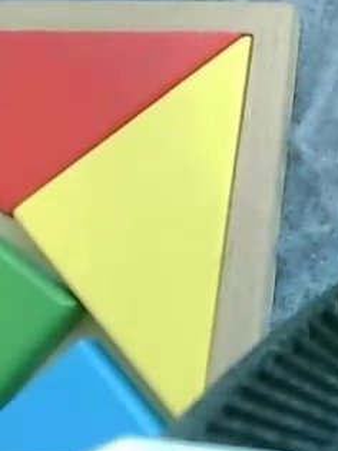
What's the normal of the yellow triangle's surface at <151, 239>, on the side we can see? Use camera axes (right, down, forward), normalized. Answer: [-0.36, -0.25, -0.90]
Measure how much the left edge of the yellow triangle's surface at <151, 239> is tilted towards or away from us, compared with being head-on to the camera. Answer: 23 deg away from us
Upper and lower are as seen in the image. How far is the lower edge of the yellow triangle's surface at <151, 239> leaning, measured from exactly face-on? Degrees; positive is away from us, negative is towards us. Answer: -15
